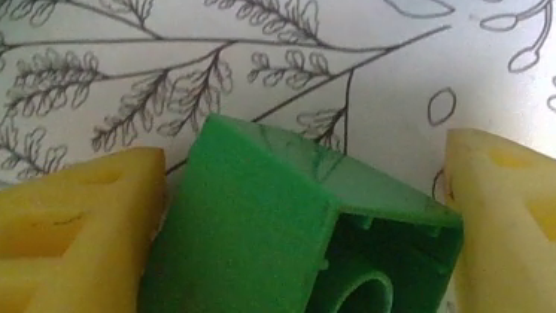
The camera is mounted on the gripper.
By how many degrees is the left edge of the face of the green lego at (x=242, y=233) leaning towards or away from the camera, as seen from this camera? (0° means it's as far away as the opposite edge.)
Away by 44°.

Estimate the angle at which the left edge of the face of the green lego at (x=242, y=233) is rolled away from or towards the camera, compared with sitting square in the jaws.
Away by 39°.

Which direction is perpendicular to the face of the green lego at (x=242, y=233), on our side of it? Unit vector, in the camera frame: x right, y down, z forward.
[-0.66, -0.07, -0.75]

